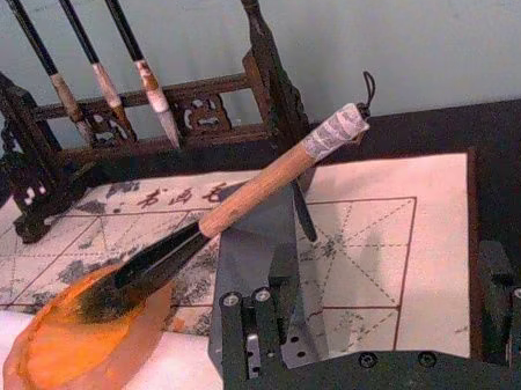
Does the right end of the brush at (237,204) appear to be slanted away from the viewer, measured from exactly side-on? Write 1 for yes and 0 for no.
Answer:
0
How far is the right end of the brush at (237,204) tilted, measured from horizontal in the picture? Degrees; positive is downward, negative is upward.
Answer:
-37
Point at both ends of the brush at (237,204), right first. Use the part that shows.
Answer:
(366,107) and (75,326)
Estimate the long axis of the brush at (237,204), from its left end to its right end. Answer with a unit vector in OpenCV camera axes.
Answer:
x=0.71, y=-0.53, z=-0.47
